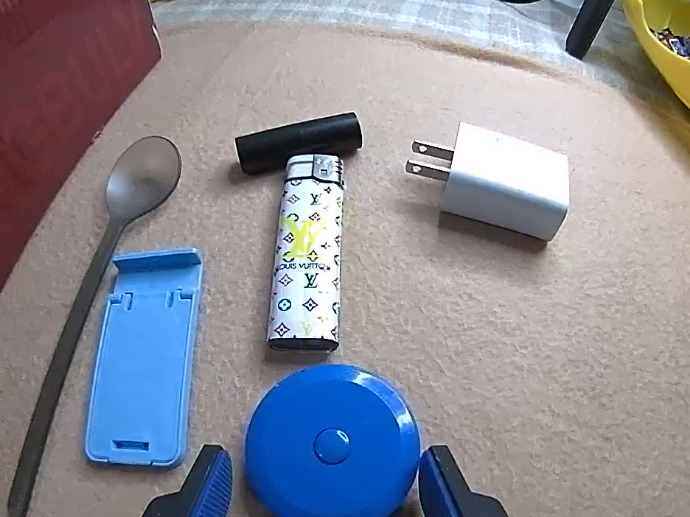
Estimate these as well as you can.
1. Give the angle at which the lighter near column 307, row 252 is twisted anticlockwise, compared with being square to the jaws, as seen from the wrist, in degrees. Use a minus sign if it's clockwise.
-3
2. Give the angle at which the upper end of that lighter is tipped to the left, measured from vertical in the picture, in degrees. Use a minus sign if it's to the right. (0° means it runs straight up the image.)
-4
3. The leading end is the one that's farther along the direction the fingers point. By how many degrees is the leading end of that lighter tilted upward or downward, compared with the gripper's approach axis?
Upward by 52 degrees
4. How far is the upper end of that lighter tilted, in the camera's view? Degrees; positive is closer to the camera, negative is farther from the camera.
-36
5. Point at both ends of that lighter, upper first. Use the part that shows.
column 314, row 153 and column 301, row 352
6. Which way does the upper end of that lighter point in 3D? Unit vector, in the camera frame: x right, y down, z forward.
(0.02, -0.83, 0.55)
